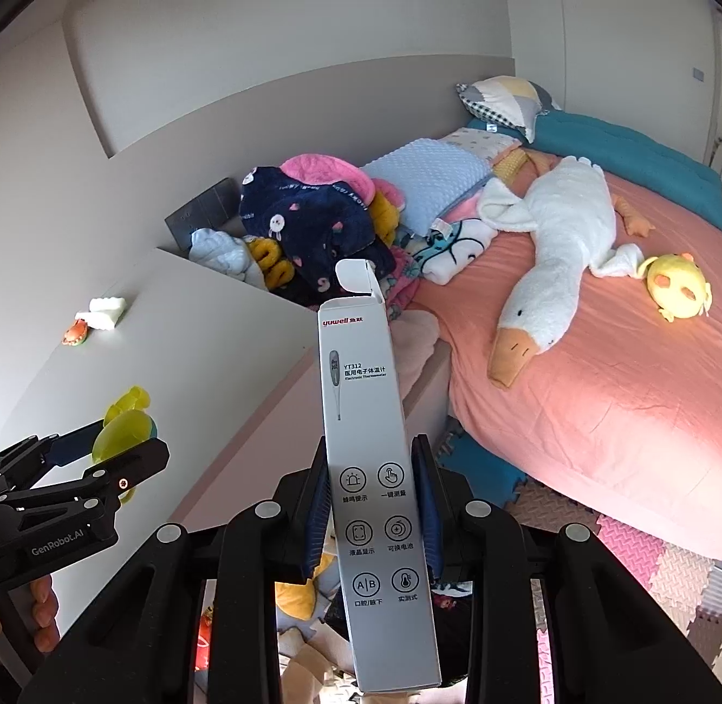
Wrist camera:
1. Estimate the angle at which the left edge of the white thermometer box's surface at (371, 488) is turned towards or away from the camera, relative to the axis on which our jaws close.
1 degree towards the camera
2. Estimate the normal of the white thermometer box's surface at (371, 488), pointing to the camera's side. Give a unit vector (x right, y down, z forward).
[-0.02, -0.45, -0.89]
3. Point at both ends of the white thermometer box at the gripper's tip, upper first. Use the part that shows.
(347, 260) and (401, 693)
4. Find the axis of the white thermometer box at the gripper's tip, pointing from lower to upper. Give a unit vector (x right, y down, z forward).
[-0.10, -0.89, 0.45]
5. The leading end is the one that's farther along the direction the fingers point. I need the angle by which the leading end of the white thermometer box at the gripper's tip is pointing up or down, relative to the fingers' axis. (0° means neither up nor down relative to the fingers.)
50 degrees up
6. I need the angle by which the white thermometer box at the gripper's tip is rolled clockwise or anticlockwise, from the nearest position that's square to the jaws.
9 degrees anticlockwise
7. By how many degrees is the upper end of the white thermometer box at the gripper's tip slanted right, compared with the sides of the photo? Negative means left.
-7
